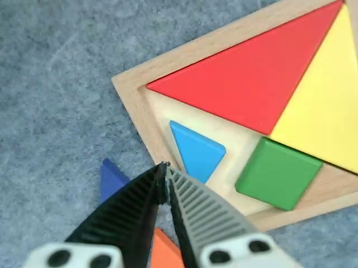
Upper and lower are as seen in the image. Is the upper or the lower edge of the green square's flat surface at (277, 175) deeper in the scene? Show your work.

Normal (right, down, forward): (-0.05, 0.36, -0.93)
Result: Lower

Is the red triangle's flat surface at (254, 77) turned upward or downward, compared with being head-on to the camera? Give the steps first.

Normal (right, down, forward): (-0.04, 0.35, -0.94)
Result: Down

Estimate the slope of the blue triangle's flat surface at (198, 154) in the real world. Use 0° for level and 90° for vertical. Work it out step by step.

Normal (right, down, forward): (-0.05, 0.38, -0.92)
Up: (-0.03, 0.36, -0.93)
Result: 1°

